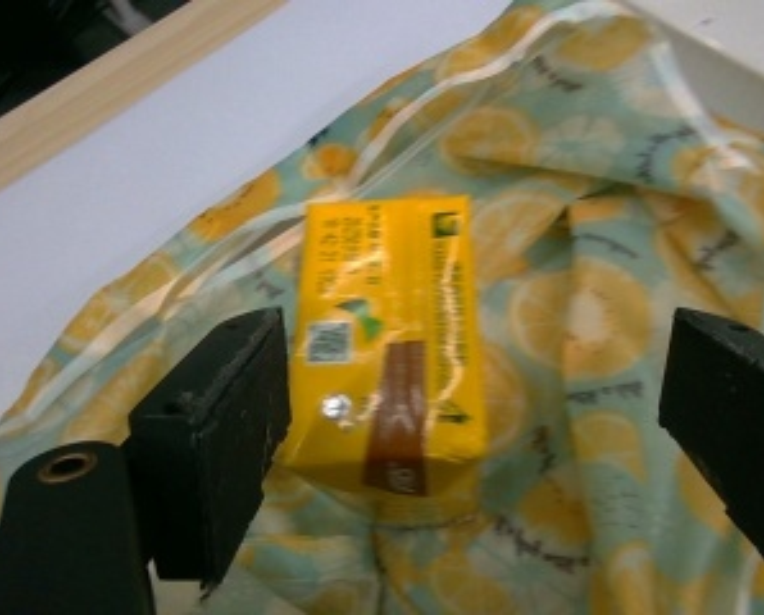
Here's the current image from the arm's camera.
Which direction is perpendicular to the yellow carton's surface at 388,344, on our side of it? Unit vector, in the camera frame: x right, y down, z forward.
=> (-0.13, -0.44, -0.89)
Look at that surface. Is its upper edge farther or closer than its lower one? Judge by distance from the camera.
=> farther
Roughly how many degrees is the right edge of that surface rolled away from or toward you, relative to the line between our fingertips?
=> toward me by 4°
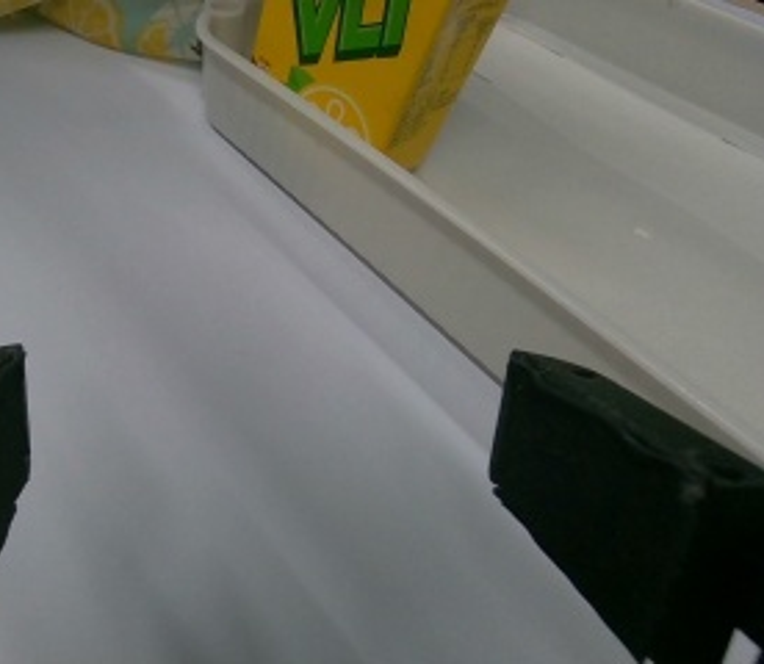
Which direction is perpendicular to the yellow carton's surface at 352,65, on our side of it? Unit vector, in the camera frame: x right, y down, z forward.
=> (-0.40, 0.48, -0.78)
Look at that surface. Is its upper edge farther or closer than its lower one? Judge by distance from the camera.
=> closer
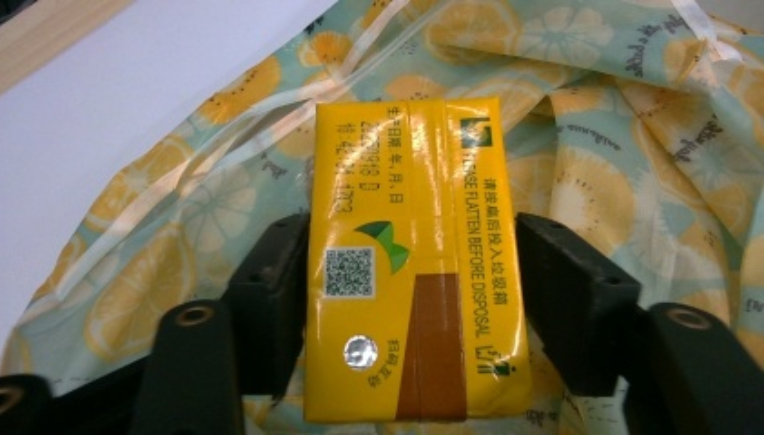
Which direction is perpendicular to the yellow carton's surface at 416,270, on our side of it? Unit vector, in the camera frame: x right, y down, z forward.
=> (-0.06, -0.28, -0.96)
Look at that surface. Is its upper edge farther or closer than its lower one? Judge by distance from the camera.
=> farther
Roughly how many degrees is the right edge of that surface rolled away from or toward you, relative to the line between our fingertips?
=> toward me by 4°
